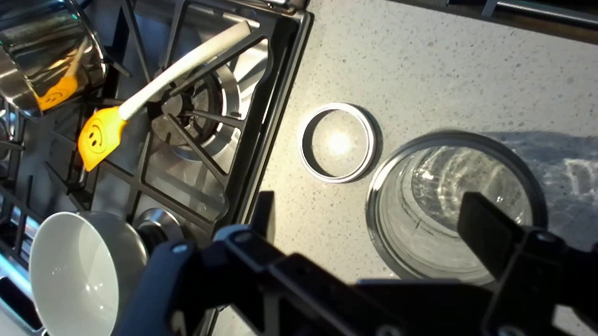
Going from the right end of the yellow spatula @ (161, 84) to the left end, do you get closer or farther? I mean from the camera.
farther
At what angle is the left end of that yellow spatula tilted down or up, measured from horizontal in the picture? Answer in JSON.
{"direction": "down", "degrees": 37}
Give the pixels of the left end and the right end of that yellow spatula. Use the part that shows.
(68, 154) and (245, 20)
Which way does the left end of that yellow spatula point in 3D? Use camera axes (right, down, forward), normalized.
x=-0.83, y=0.44, z=0.35
